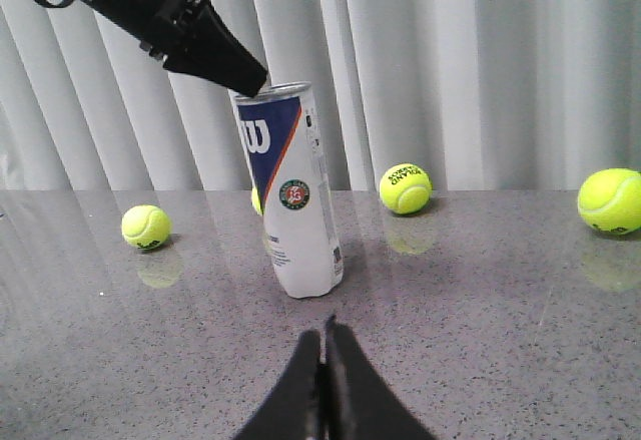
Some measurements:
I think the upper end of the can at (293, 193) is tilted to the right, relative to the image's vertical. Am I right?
No.

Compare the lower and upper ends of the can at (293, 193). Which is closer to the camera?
Upper.

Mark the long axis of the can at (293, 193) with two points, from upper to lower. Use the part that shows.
(272, 86) and (313, 296)

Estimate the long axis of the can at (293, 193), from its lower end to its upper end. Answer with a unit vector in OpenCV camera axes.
(-0.16, -0.89, -0.42)

